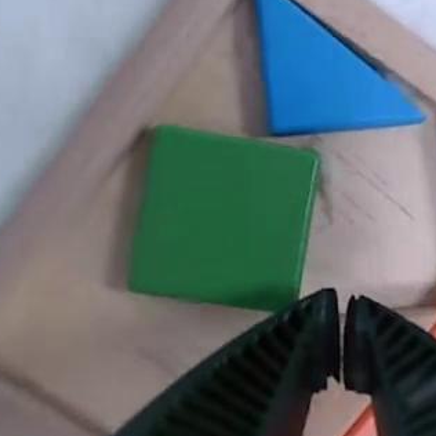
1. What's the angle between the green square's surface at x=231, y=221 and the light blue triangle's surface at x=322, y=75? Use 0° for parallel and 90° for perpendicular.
4°
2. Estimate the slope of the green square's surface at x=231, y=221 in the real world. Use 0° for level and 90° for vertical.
4°
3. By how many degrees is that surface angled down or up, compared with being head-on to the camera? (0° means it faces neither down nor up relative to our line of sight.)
Down by 3°
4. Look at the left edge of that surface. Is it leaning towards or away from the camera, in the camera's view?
Away
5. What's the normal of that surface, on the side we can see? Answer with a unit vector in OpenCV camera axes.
x=-0.17, y=0.04, z=-0.98
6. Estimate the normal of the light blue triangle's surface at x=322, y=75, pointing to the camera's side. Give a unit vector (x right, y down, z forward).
x=-0.11, y=0.00, z=-0.99
